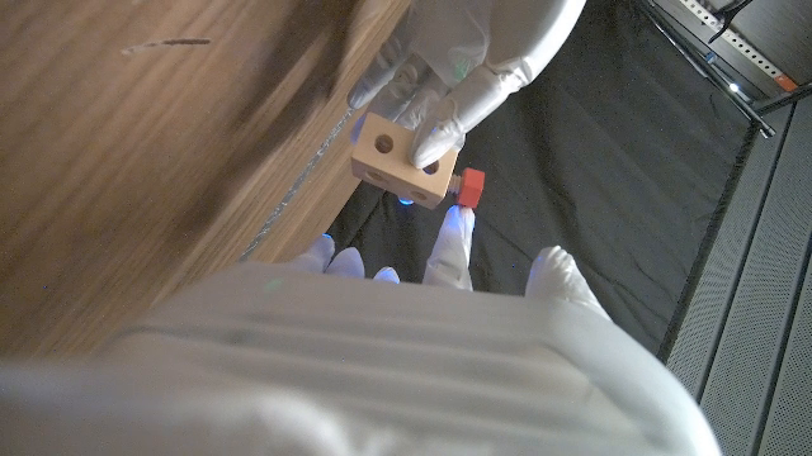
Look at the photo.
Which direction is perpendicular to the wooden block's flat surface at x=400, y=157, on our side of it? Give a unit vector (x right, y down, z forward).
x=0.17, y=-0.11, z=-0.98
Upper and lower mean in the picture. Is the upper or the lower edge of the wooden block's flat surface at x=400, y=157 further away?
upper
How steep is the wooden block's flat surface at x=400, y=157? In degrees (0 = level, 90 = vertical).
86 degrees
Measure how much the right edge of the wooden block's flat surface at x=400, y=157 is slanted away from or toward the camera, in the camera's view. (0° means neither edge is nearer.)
9 degrees away
